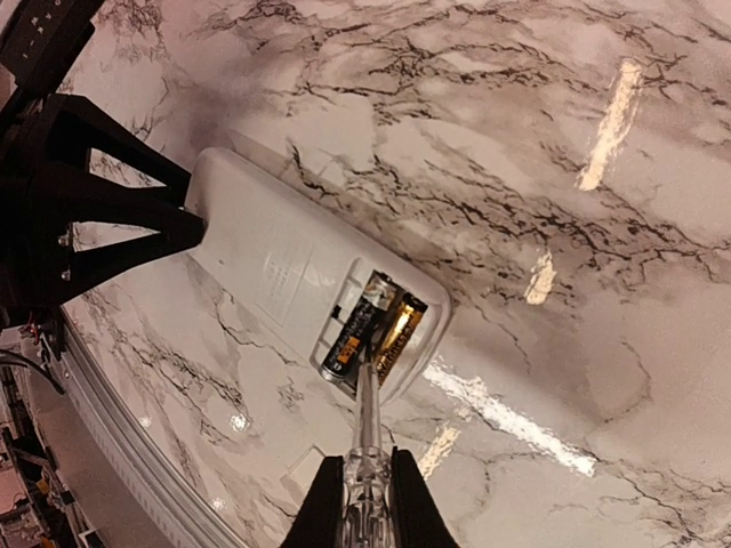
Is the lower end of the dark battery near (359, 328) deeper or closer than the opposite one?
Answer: Deeper.
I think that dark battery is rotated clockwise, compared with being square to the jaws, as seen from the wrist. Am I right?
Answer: Yes.
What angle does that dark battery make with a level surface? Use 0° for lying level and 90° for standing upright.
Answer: 2°.
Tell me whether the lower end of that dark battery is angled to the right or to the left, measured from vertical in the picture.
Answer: To the left.
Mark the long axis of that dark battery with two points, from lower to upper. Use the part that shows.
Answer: (329, 380) and (388, 277)
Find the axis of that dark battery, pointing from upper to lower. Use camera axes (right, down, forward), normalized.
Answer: [-0.45, 0.83, 0.33]
